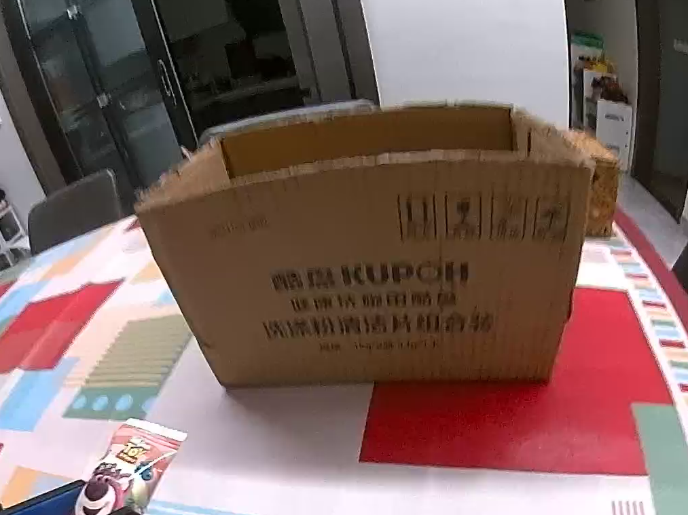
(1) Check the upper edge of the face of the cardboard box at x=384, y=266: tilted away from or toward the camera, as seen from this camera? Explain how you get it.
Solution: Normal (right, down, forward): (-0.11, 0.53, -0.84)
Result: Toward the camera
